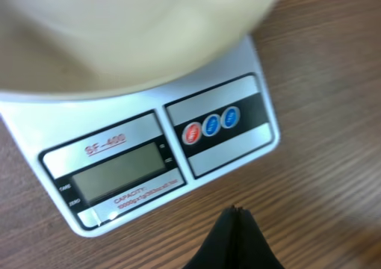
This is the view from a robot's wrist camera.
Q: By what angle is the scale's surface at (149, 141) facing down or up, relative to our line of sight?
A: 10° down
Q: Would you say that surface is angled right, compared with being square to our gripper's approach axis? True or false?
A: true
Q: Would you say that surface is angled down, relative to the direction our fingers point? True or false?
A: false
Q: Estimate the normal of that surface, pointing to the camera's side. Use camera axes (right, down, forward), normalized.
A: [0.19, 0.15, -0.97]
